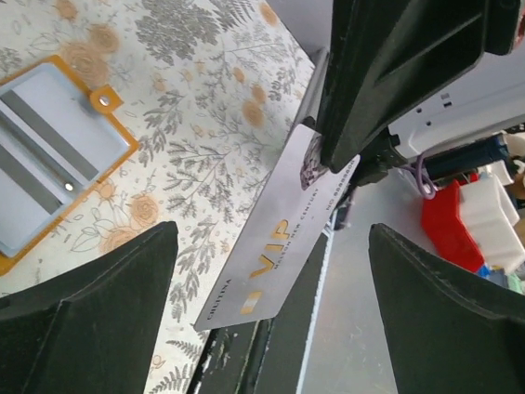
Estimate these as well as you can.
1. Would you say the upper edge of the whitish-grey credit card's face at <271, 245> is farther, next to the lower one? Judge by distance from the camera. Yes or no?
No.
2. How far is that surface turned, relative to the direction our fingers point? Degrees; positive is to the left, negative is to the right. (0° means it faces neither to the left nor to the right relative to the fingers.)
-40
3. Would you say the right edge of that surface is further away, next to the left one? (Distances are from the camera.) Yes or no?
Yes.
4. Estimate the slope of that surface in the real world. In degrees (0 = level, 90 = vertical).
42 degrees.
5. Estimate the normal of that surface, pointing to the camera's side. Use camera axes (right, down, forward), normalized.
[0.58, 0.41, -0.70]
